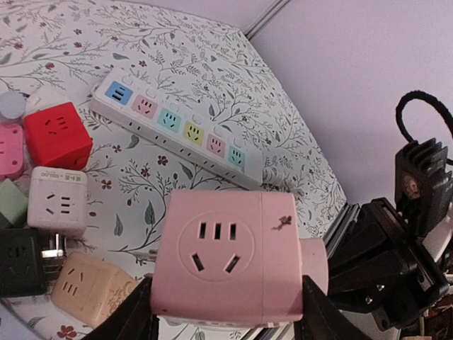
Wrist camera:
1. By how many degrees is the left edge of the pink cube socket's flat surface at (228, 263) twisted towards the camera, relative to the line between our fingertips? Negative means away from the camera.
-2
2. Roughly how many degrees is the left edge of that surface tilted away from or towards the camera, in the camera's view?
Away by 1°
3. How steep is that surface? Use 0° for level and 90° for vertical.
39°
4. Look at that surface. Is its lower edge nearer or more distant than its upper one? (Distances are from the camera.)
Nearer
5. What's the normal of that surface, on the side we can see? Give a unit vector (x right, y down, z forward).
(-0.02, -0.65, -0.76)
